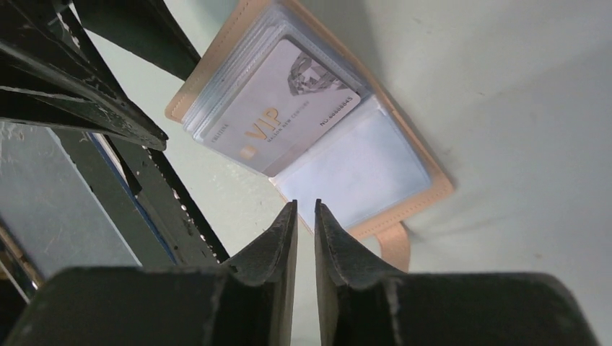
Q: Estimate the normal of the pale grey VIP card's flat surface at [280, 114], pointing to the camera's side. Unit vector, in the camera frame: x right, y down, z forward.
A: [0.10, 0.76, -0.65]
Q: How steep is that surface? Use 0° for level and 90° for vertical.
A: 41 deg
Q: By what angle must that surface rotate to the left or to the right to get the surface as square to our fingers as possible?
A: turn it to the left by 6 deg
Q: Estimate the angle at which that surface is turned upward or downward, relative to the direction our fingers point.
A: upward by 2 deg
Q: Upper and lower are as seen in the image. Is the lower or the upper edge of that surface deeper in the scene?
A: the lower edge
